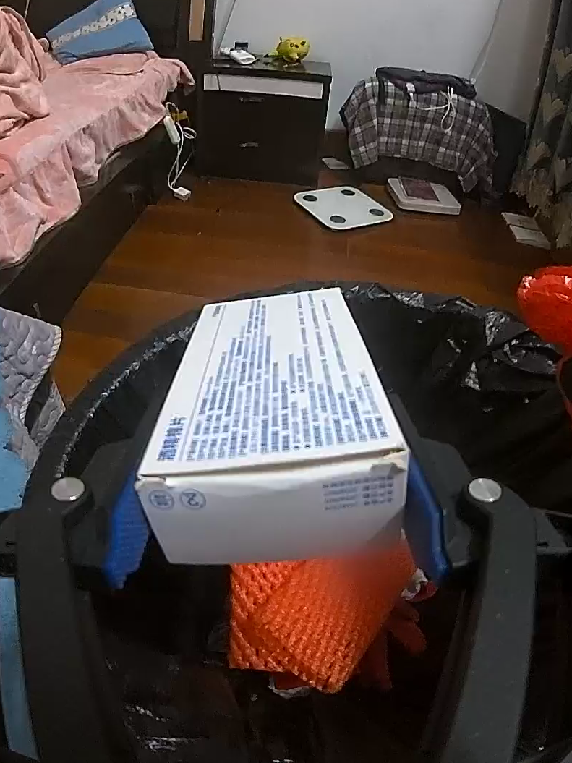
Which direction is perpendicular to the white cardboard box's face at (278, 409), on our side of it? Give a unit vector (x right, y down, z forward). [-0.09, -0.83, -0.55]
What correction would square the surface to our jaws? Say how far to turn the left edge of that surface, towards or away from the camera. Turn it 6° towards the camera.
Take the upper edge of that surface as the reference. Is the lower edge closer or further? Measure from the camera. Closer.
